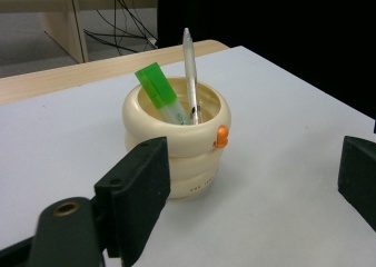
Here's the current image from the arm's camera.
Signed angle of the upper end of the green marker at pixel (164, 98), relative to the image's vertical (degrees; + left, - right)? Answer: 32
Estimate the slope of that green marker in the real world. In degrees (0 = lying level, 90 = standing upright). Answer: 46°
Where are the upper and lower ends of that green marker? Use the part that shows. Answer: (144, 67) and (182, 126)
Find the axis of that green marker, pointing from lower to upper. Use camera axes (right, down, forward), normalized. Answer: x=-0.51, y=-0.82, z=-0.25
